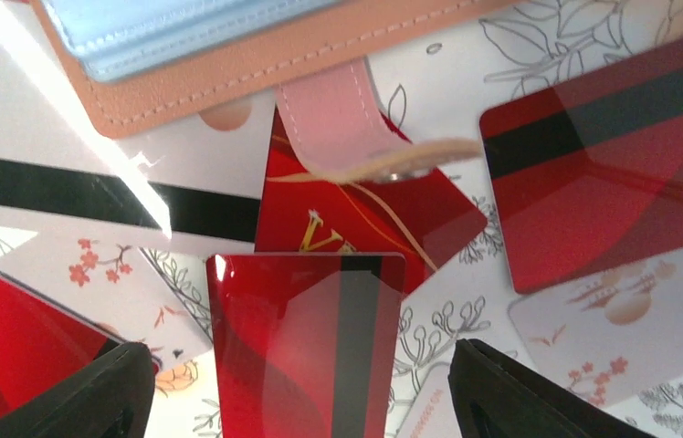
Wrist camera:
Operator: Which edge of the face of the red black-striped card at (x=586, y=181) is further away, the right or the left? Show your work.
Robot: Normal (right, down, forward): [0.11, 0.35, -0.93]
Result: Right
